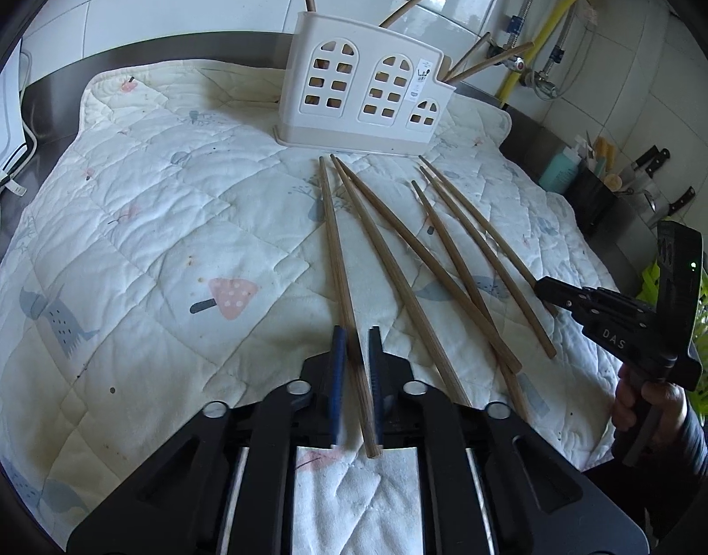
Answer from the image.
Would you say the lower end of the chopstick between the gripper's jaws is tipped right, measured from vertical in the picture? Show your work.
Ends: lower (376,457); upper (320,156)
Result: Yep.
